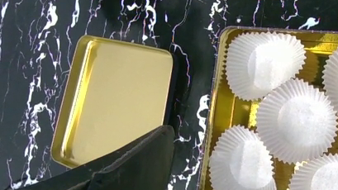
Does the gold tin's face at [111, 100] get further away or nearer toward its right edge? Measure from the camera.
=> Nearer
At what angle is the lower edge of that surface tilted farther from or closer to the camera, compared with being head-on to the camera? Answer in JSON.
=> {"direction": "closer", "degrees": 7}
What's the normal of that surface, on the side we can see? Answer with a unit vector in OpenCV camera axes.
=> [-0.64, -0.09, -0.77]
